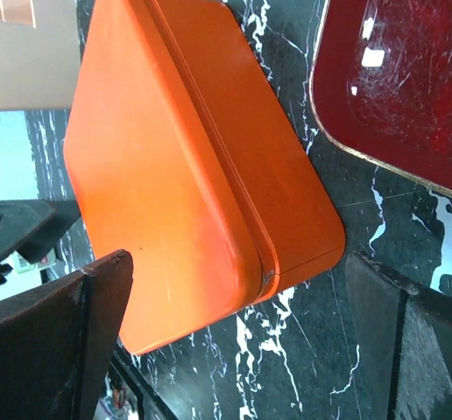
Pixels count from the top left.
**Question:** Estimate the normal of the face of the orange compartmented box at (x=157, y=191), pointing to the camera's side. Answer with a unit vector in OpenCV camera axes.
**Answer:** x=-0.80, y=0.18, z=-0.58

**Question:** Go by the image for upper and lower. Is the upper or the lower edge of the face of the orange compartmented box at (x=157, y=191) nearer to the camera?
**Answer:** upper

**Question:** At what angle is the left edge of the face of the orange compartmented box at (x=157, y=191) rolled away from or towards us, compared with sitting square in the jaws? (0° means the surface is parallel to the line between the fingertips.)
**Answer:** 49° away

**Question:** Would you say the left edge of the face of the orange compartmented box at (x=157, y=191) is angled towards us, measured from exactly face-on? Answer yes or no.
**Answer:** no

